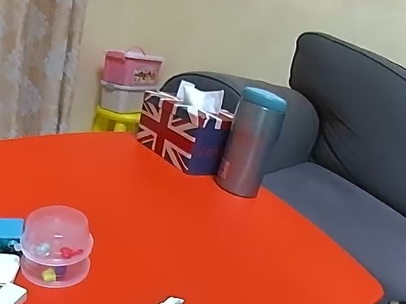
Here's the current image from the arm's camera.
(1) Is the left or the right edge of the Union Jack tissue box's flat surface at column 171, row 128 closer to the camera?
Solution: Right.
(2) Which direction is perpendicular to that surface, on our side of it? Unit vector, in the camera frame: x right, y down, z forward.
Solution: x=-0.77, y=-0.01, z=-0.64
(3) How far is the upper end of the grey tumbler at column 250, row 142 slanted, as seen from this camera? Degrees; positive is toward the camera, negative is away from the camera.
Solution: 13
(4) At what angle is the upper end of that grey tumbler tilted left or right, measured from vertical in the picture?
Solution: 18° right.
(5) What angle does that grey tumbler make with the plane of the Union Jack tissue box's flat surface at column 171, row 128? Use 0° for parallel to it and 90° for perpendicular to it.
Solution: 0°.
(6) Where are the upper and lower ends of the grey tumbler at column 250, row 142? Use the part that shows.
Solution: column 266, row 90 and column 233, row 194
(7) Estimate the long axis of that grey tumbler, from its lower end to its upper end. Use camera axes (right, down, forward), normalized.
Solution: x=0.25, y=-0.93, z=-0.28
